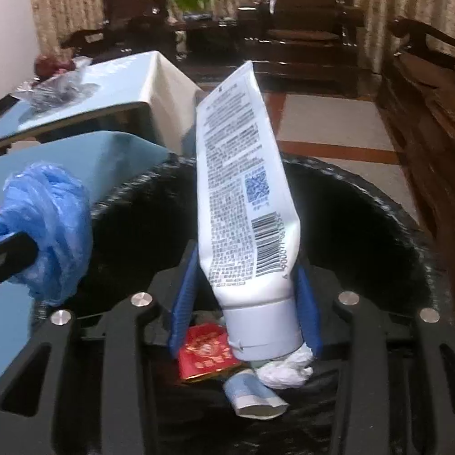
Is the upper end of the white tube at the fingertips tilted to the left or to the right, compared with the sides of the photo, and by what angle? left by 8 deg
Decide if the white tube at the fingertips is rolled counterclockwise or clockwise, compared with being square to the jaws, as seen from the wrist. CCW
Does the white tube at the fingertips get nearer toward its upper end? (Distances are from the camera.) no
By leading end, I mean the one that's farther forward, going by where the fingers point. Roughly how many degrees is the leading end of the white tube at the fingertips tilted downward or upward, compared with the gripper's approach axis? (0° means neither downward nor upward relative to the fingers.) up by 47 deg
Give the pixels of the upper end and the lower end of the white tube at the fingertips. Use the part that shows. [224, 64] and [267, 365]
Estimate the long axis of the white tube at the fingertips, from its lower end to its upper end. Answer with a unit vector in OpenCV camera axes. (-0.11, -0.95, 0.30)
